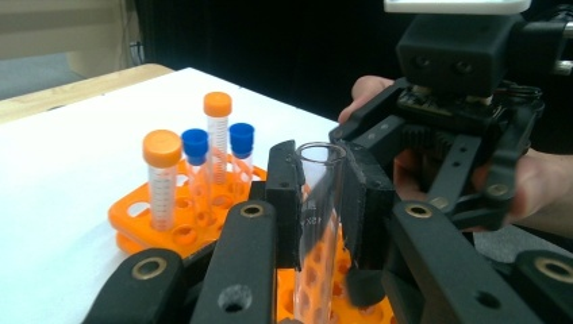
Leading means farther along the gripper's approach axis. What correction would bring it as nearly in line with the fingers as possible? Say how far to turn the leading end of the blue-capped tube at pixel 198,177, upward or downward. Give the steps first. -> Ends: lower 203,226; upper 192,128
Axis, upper to lower (right, down, forward): (-0.18, 0.59, 0.79)
Fingers: (0.00, -0.32, 0.95)
Result: turn it 55 deg up
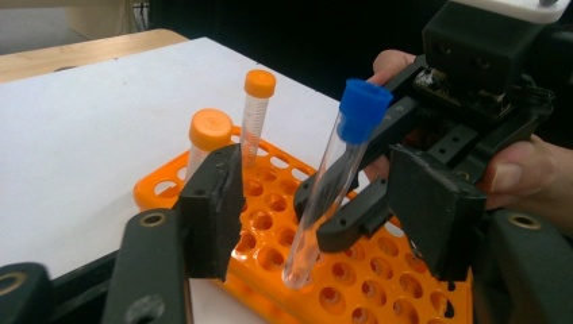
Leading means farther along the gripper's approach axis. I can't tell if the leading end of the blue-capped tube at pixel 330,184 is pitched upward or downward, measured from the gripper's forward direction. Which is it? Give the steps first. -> Ends: lower 288,286; upper 371,83
Axis, upper to lower (right, down, forward): (-0.22, 0.80, 0.56)
Fingers: (0.00, -0.32, 0.95)
Result: down
